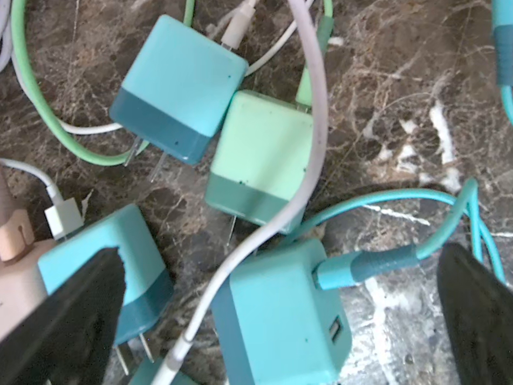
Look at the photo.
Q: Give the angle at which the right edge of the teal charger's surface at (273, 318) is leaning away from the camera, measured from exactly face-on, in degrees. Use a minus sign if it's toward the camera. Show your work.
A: Normal (right, down, forward): (-0.45, 0.18, -0.87)
Result: -27
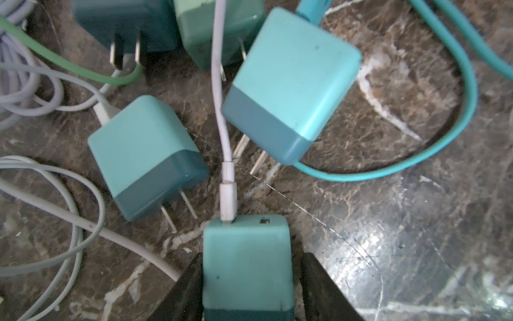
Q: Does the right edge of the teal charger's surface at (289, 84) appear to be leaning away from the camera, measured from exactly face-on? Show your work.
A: Normal (right, down, forward): (-0.39, 0.07, -0.92)
Result: No
